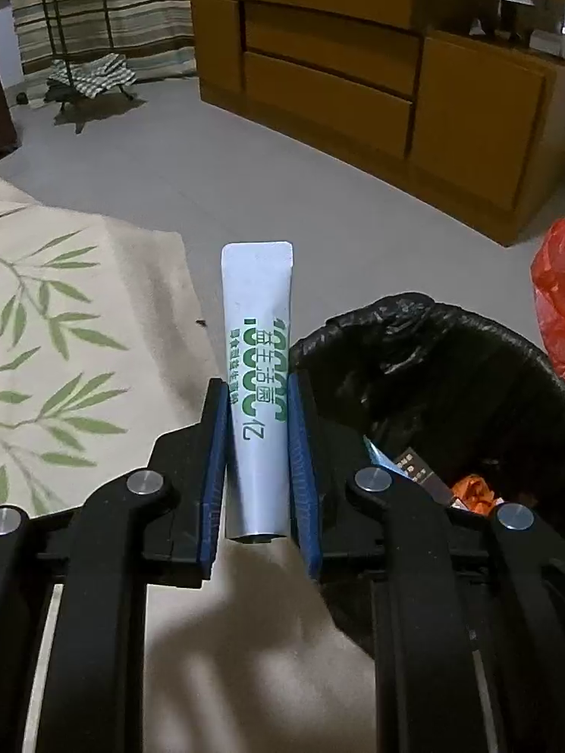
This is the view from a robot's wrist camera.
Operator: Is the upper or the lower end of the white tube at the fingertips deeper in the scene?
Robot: upper
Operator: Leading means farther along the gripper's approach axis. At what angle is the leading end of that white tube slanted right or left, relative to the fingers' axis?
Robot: left by 1 degree
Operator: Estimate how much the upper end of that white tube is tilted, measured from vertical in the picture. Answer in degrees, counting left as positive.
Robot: 1
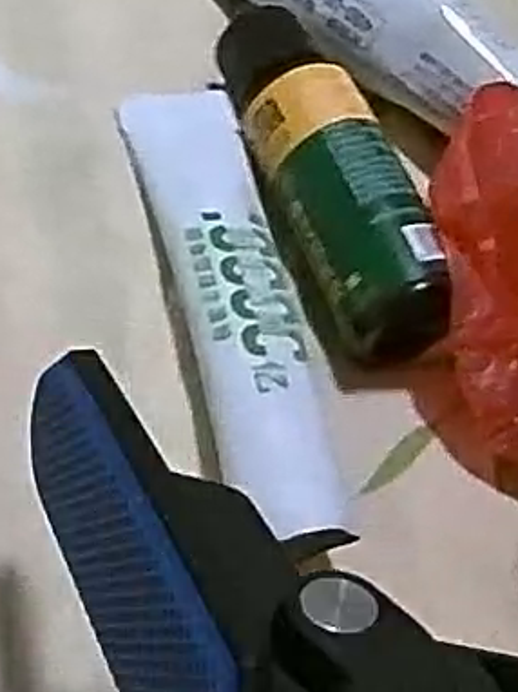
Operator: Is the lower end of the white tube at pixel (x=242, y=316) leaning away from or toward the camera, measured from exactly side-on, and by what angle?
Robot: toward by 40 degrees
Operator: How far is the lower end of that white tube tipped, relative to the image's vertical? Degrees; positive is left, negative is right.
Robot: -16
